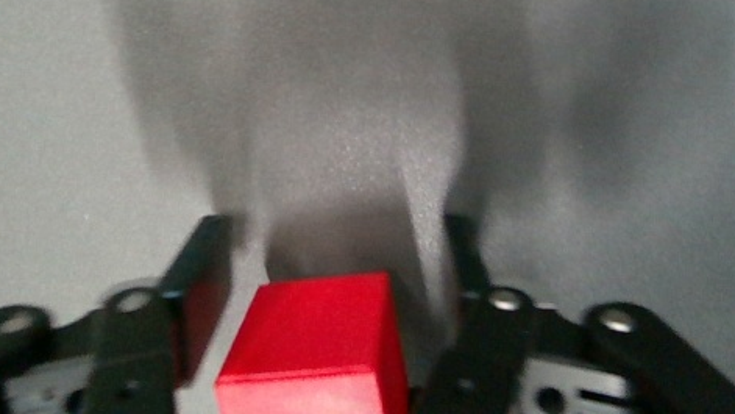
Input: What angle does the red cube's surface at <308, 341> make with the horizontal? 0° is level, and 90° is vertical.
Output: 87°.
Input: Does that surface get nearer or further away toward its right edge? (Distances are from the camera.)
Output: Nearer.
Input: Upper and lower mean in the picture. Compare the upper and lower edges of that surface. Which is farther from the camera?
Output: Upper.
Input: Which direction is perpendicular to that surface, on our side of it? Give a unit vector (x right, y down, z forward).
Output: (-0.13, -0.89, -0.44)
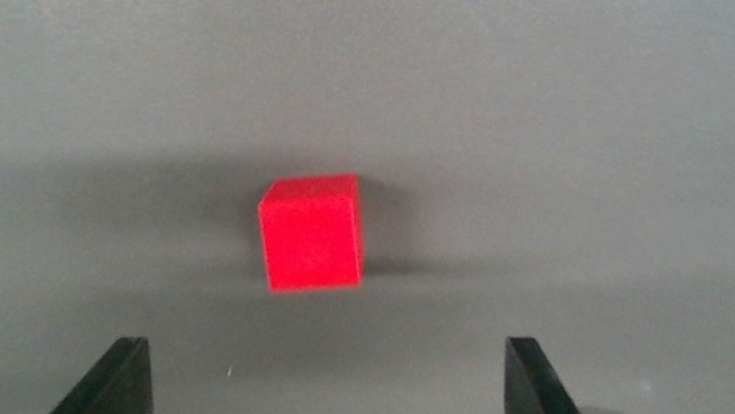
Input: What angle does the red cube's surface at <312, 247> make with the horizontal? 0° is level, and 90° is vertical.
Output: 1°.
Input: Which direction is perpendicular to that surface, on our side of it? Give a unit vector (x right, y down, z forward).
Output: (0.01, 0.29, -0.96)
